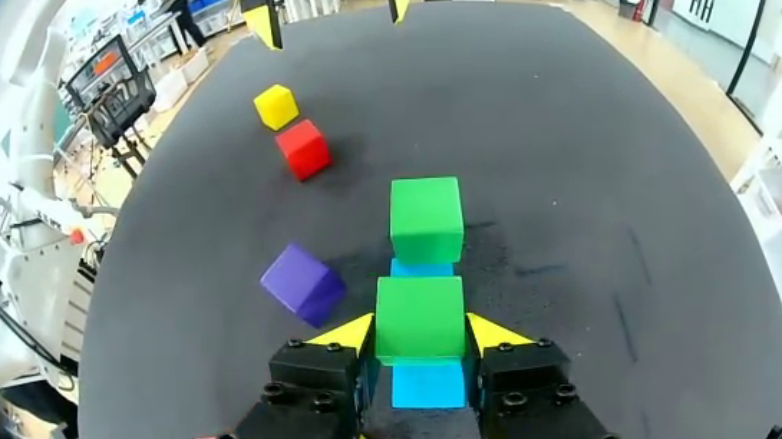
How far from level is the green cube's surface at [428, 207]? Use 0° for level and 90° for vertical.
2°
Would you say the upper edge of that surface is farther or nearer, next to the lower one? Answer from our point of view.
farther
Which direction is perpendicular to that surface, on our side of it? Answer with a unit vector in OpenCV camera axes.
x=-0.13, y=-0.53, z=-0.84
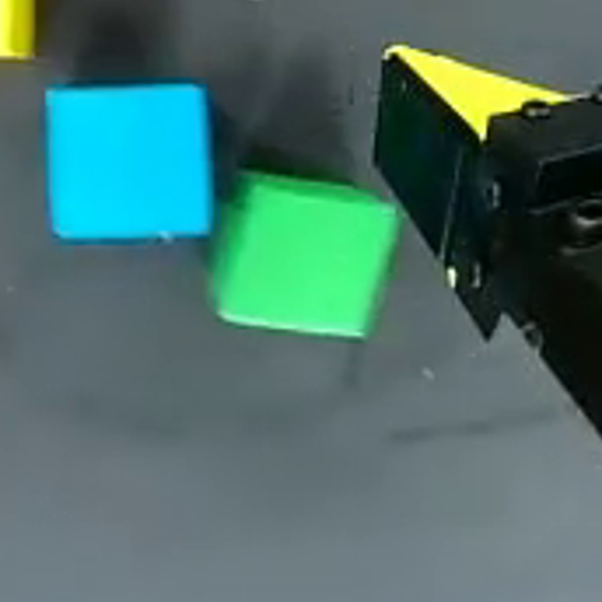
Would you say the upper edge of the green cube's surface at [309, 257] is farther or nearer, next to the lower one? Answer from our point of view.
nearer
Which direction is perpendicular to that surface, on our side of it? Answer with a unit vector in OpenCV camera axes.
x=0.19, y=0.31, z=-0.93
